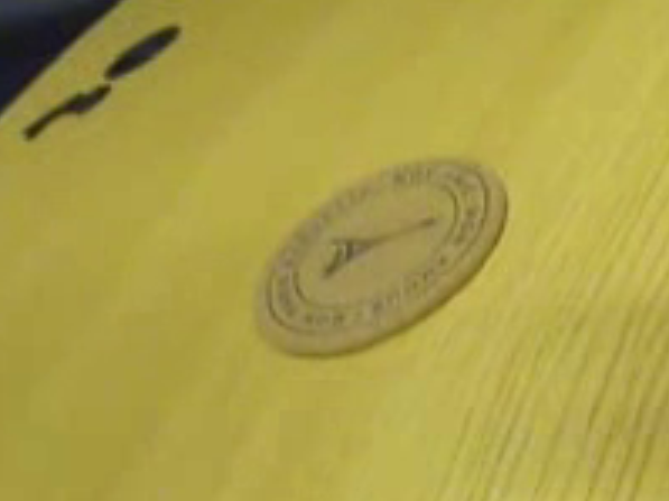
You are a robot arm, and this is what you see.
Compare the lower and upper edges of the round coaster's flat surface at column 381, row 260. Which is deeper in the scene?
Upper.

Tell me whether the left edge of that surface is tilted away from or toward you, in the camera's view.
Away.

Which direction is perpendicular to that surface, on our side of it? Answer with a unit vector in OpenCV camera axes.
[-0.51, -0.69, -0.52]

